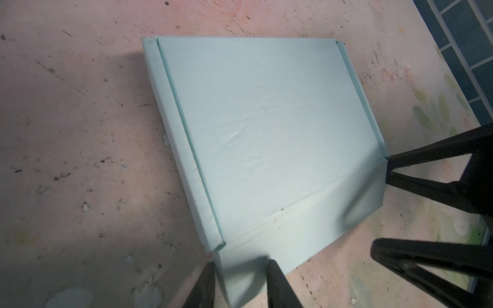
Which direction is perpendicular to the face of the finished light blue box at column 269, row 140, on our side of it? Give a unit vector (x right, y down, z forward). (0.39, -0.28, -0.87)
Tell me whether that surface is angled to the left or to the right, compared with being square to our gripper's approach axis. Right
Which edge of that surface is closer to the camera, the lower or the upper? Lower
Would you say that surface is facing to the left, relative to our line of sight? No
